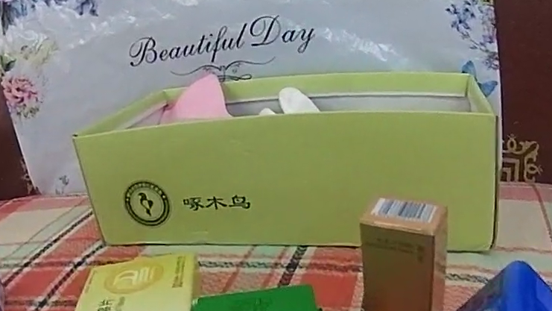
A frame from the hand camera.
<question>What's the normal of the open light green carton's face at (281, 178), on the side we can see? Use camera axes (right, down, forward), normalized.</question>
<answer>(-0.23, 0.33, -0.91)</answer>
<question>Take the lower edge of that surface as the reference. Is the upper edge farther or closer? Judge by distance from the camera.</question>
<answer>closer</answer>
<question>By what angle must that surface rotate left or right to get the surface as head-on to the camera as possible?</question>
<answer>turn it right by 14 degrees</answer>
